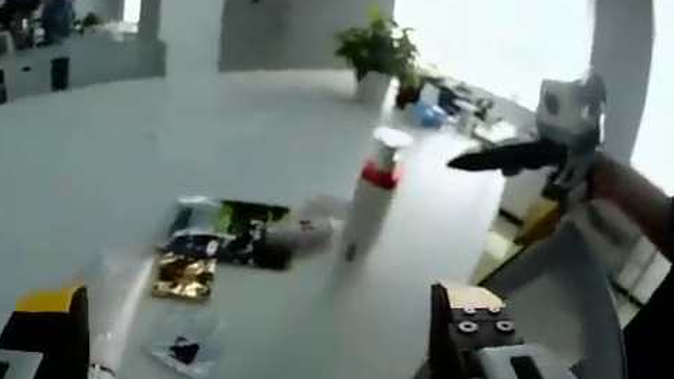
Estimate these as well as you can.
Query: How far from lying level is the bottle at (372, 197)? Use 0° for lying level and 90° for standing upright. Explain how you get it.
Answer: Ends: upper (393, 129); lower (347, 263)
Axis, lower to upper (right, down, forward): (0.25, -0.88, -0.40)
Up: (0.23, -0.84, -0.49)
Result: 84 deg
